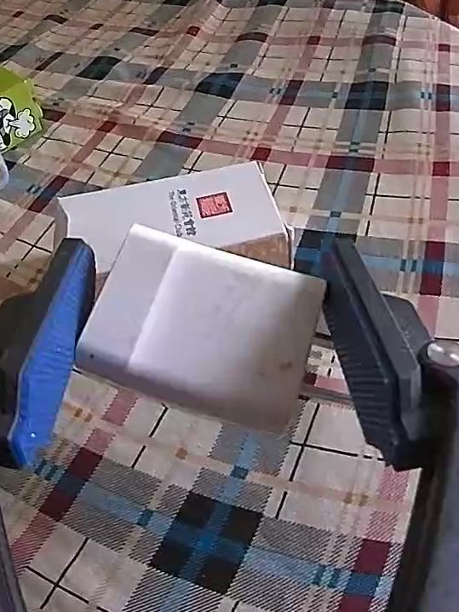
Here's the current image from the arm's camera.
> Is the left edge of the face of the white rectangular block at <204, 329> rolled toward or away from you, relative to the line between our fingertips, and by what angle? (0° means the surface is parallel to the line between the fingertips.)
0°.
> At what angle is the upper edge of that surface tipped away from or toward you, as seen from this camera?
Away by 16°.
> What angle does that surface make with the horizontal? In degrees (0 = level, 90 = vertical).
20°.
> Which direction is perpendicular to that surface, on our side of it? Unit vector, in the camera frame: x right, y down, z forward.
[0.05, -0.31, -0.95]
